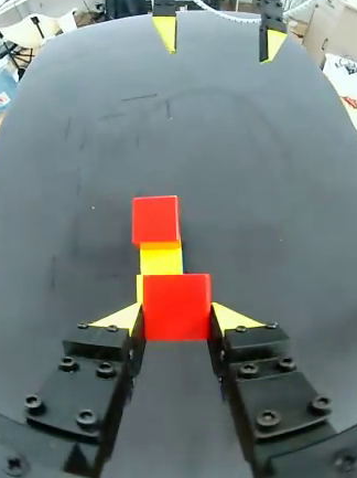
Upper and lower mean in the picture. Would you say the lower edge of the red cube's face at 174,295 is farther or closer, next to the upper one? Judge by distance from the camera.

closer

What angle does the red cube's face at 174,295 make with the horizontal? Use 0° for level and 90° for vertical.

19 degrees

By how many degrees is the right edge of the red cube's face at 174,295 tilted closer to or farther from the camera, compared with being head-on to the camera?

1 degree closer to the camera

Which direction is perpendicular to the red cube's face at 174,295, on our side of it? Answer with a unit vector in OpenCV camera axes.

x=0.00, y=-0.51, z=-0.86

